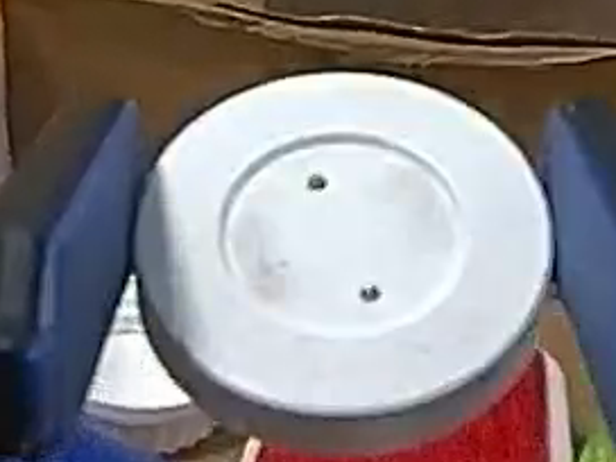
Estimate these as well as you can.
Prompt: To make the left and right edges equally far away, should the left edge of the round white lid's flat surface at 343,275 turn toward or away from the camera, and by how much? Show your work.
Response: Normal (right, down, forward): x=0.01, y=-0.53, z=-0.85
Result: Turn it 2° away from the camera

